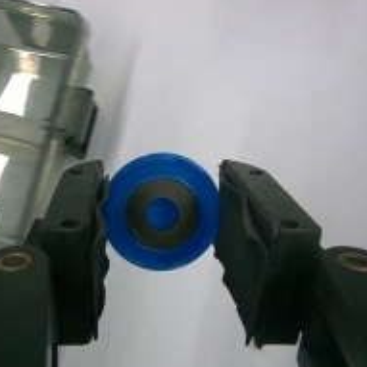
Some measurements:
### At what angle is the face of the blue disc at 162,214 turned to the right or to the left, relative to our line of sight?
5 deg right

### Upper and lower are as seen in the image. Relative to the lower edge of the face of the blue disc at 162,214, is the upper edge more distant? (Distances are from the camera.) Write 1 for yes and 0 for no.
0

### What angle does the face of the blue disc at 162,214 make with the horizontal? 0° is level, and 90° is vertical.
20 deg

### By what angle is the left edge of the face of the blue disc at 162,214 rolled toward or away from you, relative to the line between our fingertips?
1 deg toward

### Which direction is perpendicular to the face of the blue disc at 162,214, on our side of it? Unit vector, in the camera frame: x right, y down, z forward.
(0.13, 0.15, -0.98)

